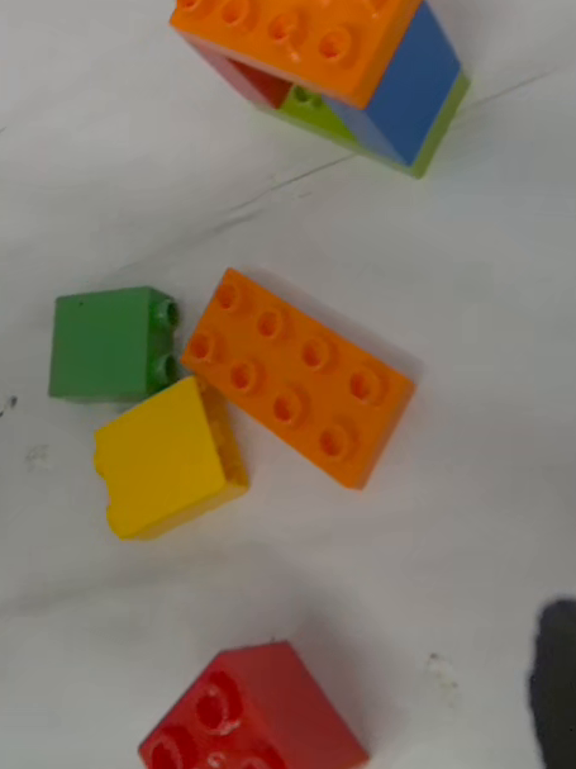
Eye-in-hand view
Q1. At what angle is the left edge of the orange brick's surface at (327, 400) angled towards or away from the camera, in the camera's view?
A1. Away by 23 deg.

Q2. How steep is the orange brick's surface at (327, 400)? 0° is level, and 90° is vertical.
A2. 2 deg.

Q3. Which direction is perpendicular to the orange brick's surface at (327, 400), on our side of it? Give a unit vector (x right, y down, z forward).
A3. [-0.43, -0.15, -0.89]

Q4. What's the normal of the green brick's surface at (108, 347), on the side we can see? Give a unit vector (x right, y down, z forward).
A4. [-0.40, -0.15, -0.90]

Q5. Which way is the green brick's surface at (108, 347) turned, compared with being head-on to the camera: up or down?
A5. Up.

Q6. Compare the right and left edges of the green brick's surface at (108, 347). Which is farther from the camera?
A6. Left.

